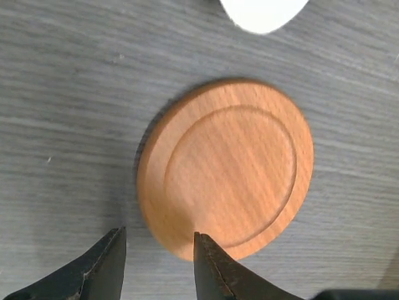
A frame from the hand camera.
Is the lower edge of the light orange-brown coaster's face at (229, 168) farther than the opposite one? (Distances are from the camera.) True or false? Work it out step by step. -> Normal (right, down, forward): (0.38, 0.23, -0.90)
Result: True.
